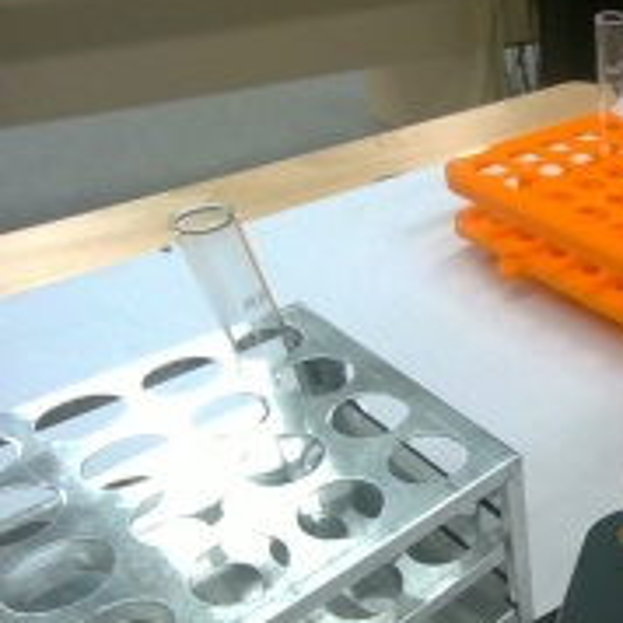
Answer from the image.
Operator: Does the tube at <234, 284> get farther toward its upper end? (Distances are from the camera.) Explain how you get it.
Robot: Ends: upper <194, 206>; lower <271, 357>
Axis, lower to upper (right, down, forward): x=-0.29, y=-0.80, z=-0.53
Result: no
